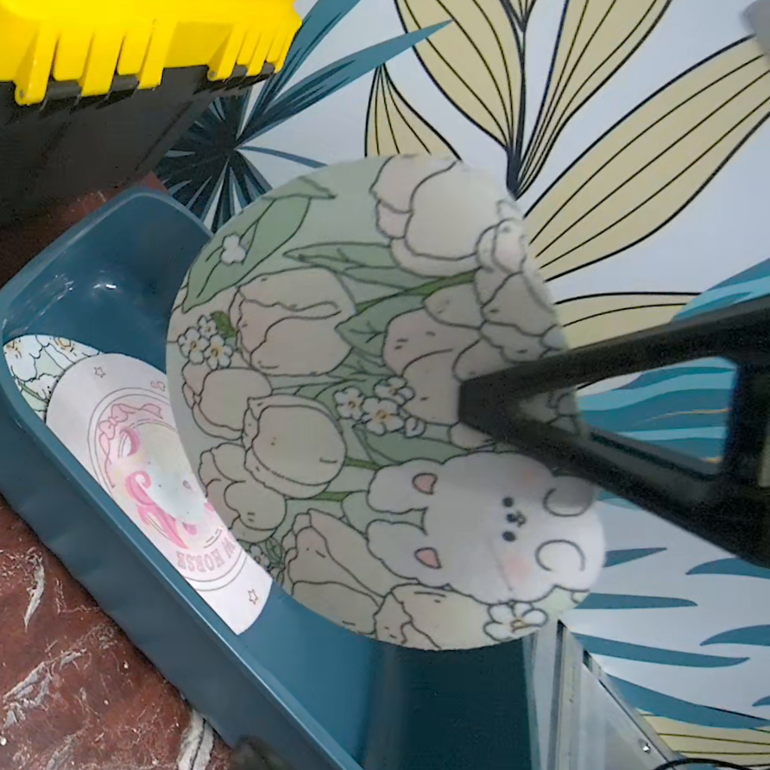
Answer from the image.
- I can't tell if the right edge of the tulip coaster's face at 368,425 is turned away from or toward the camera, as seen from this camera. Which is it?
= toward the camera
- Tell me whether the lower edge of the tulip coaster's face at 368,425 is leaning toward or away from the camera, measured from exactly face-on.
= away from the camera
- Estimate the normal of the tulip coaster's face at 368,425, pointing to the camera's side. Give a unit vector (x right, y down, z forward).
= (-0.17, 0.18, -0.97)
